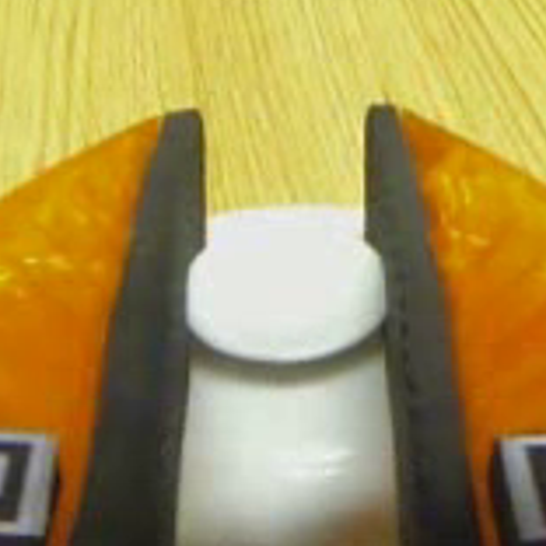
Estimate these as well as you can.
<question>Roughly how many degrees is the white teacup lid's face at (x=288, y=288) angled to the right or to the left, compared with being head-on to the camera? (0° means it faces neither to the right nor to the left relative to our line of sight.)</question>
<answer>Left by 1°</answer>
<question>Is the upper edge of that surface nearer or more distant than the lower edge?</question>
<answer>More distant</answer>
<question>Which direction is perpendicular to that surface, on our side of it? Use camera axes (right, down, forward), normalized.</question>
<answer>(-0.01, -0.63, -0.78)</answer>
